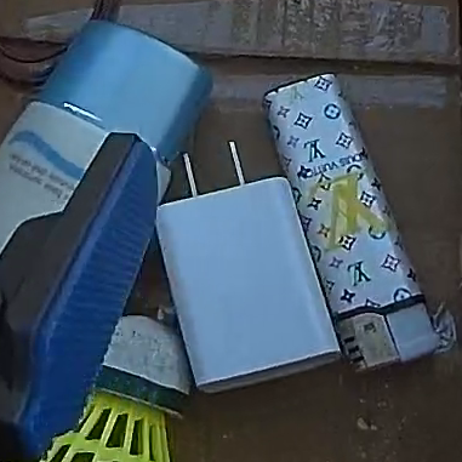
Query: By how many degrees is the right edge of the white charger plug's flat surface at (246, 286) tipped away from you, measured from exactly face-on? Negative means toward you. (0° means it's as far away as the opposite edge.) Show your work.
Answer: Normal (right, down, forward): x=-0.11, y=-0.28, z=-0.95
Result: -5
